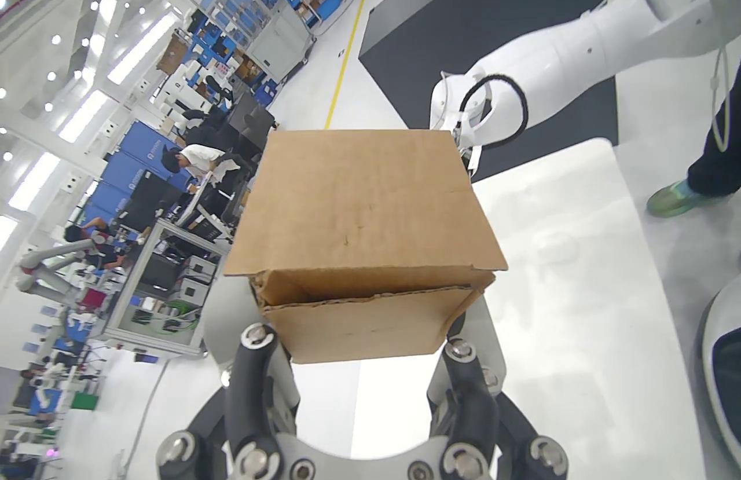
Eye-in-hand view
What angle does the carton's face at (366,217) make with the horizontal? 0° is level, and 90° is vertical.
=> 41 deg
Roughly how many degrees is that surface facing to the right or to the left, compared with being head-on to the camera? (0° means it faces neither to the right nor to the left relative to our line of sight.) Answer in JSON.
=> {"direction": "right", "degrees": 2}
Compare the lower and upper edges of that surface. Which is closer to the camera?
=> Lower
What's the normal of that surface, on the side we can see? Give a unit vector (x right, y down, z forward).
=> x=0.03, y=-0.67, z=-0.74
